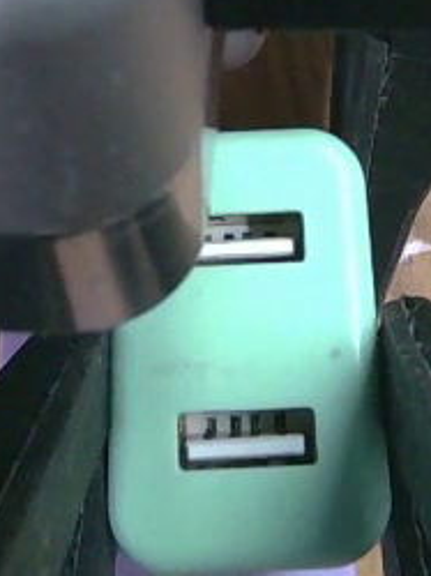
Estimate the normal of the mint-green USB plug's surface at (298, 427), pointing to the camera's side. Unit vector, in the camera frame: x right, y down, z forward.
[-0.04, -0.02, -1.00]
